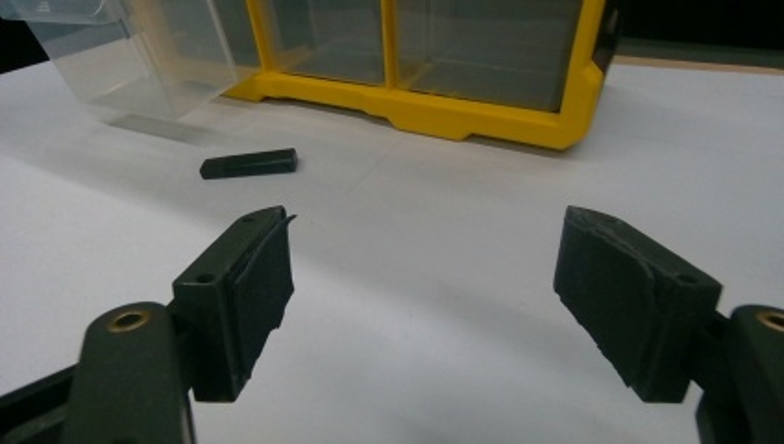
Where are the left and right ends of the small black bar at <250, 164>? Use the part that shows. <199, 169> and <297, 160>
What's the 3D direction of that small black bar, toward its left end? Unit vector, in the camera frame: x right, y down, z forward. x=-1.00, y=0.08, z=0.03
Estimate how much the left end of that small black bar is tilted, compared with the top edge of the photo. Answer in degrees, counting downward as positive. 5
